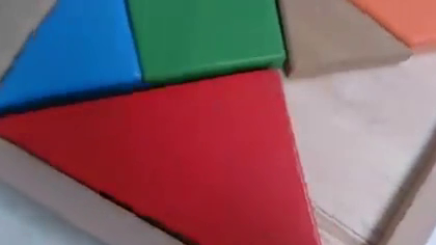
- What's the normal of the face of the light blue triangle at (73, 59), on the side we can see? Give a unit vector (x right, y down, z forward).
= [0.00, -0.29, -0.96]
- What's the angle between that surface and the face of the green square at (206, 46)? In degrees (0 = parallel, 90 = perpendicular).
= 1°
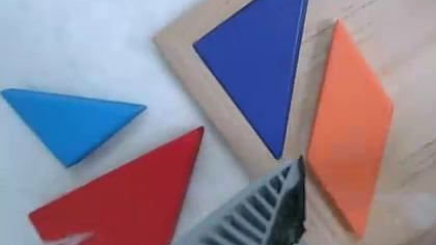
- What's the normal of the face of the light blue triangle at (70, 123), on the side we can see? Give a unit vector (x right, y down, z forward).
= [-0.25, 0.16, -0.96]
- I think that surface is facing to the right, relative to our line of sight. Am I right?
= No
